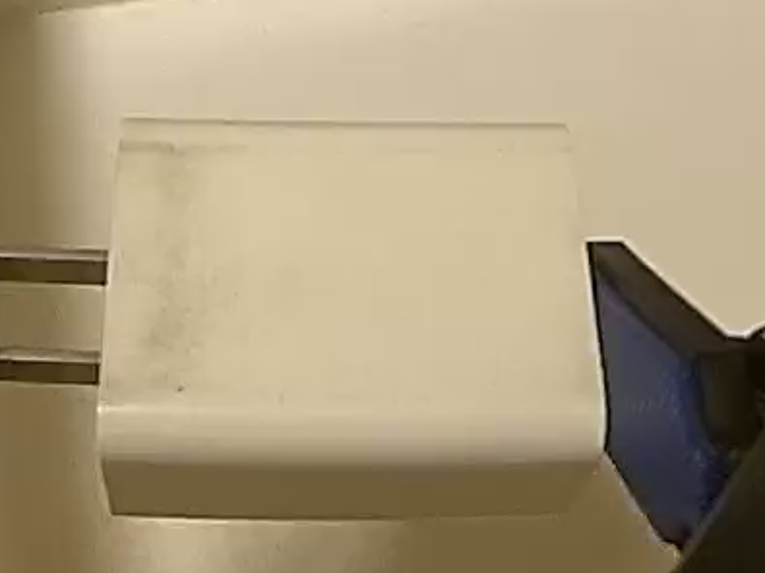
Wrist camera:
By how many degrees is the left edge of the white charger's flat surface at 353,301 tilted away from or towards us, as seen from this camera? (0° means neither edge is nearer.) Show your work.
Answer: Normal (right, down, forward): [0.02, -0.47, -0.88]
Result: 0°
